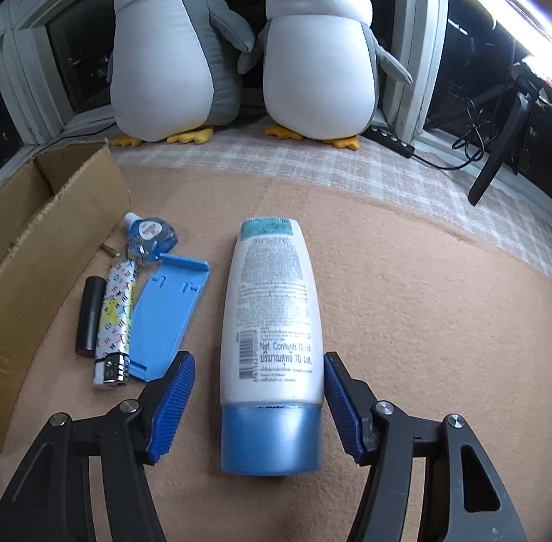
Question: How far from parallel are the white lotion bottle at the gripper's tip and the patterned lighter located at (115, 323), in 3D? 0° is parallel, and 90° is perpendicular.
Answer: 11°

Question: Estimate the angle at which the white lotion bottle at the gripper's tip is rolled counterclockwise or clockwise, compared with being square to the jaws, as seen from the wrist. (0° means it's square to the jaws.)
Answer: CCW by 1°

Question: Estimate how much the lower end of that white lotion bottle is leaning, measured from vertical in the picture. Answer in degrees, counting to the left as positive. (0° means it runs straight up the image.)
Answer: -2

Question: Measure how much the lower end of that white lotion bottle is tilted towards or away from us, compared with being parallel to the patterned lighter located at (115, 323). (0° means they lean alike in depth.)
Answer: away by 5°

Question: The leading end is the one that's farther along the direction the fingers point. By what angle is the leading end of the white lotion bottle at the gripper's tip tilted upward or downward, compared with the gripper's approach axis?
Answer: up by 46°

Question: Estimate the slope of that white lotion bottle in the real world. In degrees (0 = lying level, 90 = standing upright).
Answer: 2°

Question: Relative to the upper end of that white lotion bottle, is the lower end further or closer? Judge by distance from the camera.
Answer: closer

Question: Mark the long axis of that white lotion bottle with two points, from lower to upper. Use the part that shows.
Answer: (273, 475) and (265, 217)

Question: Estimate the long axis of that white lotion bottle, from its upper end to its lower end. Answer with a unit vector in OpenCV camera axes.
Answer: (0.05, 0.84, -0.54)

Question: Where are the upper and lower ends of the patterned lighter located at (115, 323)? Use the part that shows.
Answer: (125, 258) and (110, 388)

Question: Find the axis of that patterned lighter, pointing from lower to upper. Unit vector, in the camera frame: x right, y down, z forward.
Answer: (-0.22, -0.77, 0.60)

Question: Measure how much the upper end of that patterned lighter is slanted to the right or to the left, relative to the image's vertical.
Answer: right by 6°

